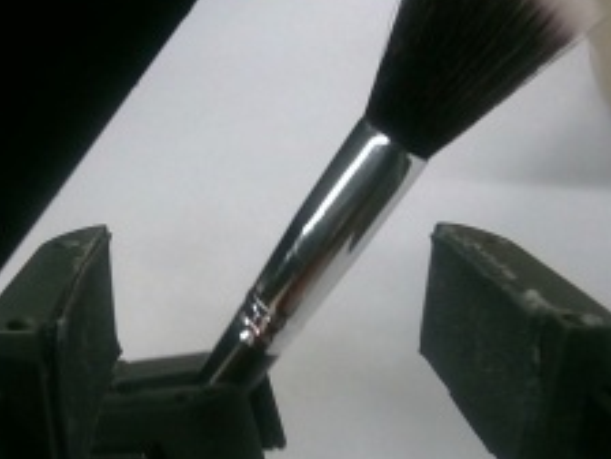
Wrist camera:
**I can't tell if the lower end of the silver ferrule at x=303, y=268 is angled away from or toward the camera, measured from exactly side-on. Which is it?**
away from the camera

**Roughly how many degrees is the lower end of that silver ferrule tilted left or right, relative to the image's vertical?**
34 deg left

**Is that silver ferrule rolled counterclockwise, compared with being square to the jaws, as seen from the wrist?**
no

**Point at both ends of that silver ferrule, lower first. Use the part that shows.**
x=219, y=390 and x=391, y=139

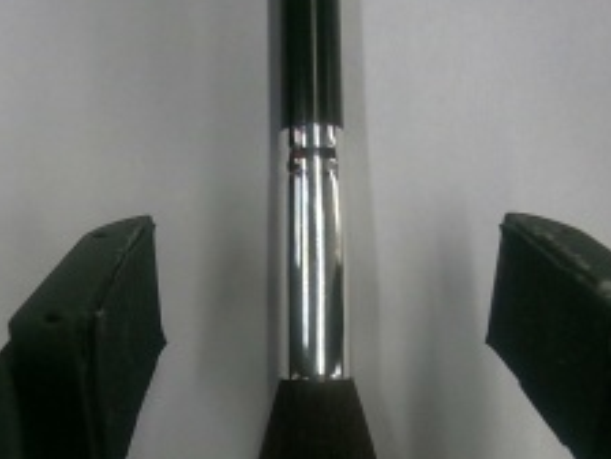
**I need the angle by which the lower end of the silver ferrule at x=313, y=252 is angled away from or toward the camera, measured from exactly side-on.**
11 deg toward the camera

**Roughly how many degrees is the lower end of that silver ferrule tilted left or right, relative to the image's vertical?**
0 deg

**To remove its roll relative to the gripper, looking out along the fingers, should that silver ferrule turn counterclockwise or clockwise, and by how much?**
0 deg

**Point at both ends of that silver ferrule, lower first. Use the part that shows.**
x=313, y=378 and x=312, y=124

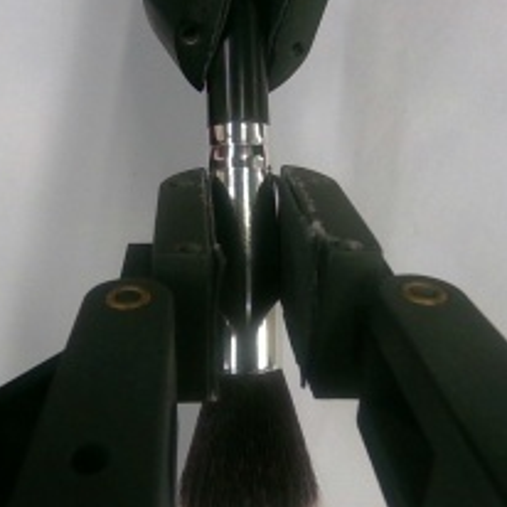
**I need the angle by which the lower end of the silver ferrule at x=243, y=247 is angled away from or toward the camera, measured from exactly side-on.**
4 deg away from the camera

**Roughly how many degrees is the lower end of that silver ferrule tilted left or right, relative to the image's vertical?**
0 deg

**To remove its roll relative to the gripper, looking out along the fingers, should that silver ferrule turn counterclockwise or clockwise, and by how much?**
turn it 1 deg clockwise

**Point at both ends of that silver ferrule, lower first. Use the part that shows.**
x=244, y=373 and x=242, y=123

